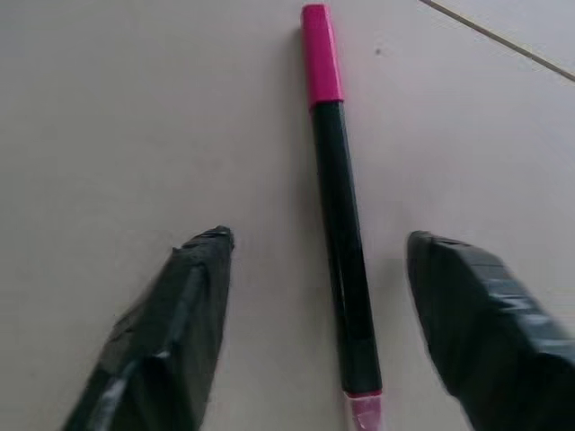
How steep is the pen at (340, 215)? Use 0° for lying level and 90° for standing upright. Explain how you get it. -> Ends: upper (314, 3); lower (367, 430)
Axis, lower to upper (right, down, forward): x=-0.10, y=-0.98, z=0.17
Up: x=0.11, y=-0.18, z=-0.98
Result: 0 degrees
